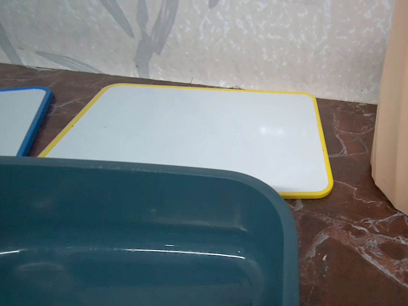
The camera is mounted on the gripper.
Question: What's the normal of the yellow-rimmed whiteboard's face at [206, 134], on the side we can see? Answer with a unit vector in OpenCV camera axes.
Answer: x=-0.19, y=-0.79, z=-0.58

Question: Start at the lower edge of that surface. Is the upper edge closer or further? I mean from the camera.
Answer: further

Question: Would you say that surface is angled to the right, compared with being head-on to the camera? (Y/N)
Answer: N

